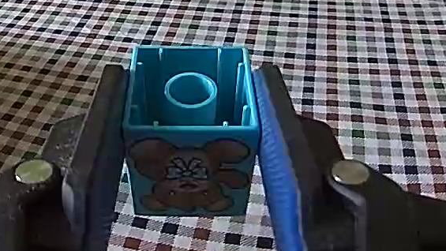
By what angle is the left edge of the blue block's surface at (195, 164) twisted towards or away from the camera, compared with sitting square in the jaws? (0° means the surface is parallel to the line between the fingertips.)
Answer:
2° away from the camera
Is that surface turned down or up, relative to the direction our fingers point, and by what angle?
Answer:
10° down
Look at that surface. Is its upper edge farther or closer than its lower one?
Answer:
closer
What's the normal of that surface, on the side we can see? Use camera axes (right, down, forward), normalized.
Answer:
[0.02, 0.71, -0.71]
